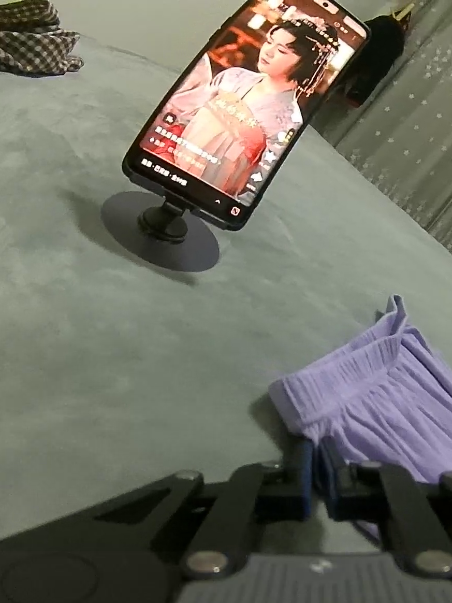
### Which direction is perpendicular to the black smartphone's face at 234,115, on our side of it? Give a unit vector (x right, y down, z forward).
[0.23, 0.19, -0.96]

